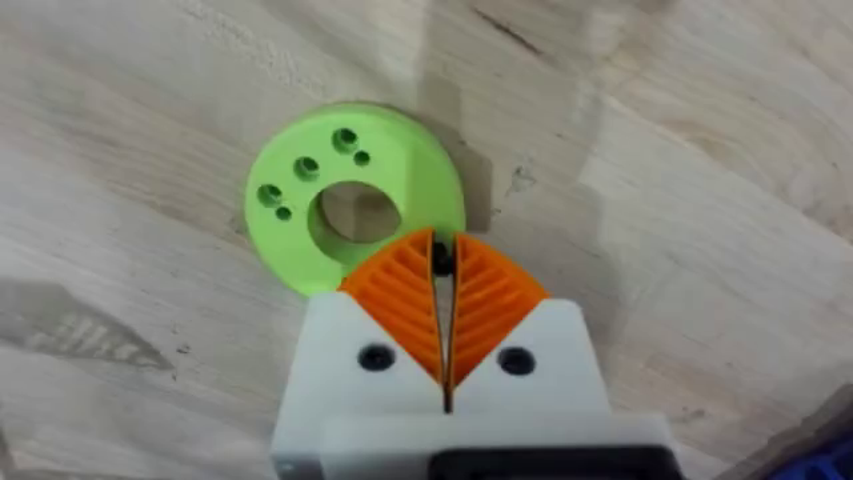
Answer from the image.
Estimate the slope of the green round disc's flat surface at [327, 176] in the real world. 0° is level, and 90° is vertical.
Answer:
2 deg
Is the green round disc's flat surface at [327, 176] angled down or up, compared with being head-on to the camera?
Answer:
Down
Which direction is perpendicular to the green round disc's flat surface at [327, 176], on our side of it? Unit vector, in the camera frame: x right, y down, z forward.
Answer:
(-0.03, 0.45, -0.89)
